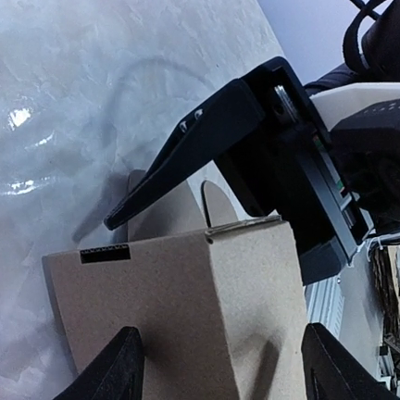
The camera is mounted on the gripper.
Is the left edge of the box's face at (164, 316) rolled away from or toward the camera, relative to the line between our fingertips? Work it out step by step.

Normal (right, down, forward): x=-0.59, y=0.04, z=-0.80
Line between the fingertips: x=1.00, y=-0.02, z=-0.06
Result: Away from the camera.

